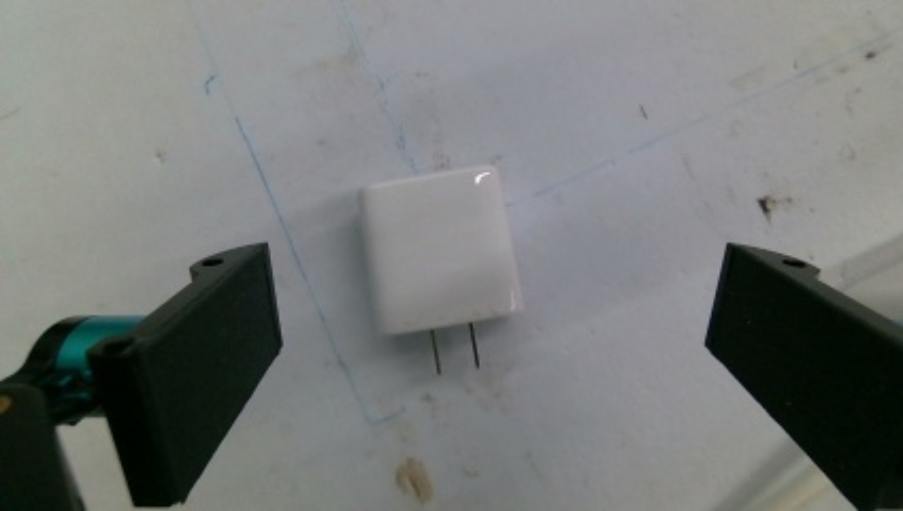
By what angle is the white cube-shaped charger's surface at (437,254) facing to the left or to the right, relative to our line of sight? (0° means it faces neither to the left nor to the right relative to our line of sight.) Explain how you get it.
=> Normal (right, down, forward): (0.00, -0.14, -0.99)
Result: 2 degrees left
